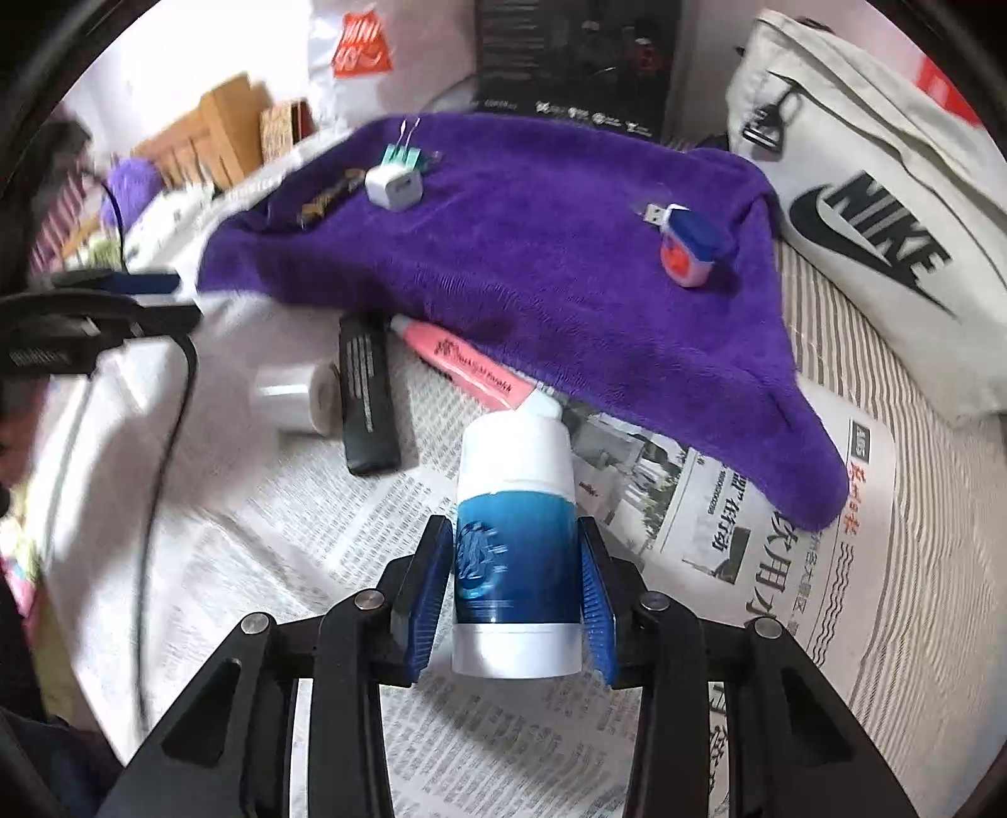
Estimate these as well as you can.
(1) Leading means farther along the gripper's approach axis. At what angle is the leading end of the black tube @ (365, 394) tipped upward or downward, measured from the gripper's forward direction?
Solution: Up by 49°.
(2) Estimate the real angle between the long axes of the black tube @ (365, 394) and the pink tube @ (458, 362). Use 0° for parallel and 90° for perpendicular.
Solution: 35°.
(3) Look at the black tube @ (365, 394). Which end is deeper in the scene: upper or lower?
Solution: Upper.
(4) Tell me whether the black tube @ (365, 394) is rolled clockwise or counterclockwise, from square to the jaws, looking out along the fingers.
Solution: CCW.
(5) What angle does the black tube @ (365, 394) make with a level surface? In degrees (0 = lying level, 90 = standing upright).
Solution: 4°.
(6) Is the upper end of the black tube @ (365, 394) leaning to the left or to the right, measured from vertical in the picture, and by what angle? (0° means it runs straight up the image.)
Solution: Left by 4°.
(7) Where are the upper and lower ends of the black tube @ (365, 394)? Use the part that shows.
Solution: (361, 312) and (373, 475)
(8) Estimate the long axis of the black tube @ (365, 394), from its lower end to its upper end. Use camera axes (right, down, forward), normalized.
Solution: (-0.25, -0.84, 0.48)
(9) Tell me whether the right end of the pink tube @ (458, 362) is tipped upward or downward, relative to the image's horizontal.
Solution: Down.
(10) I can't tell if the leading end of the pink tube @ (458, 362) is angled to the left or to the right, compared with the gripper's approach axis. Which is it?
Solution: Left.
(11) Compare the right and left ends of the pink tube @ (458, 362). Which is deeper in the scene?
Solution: Left.
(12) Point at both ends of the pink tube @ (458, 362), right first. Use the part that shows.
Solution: (523, 406) and (393, 318)
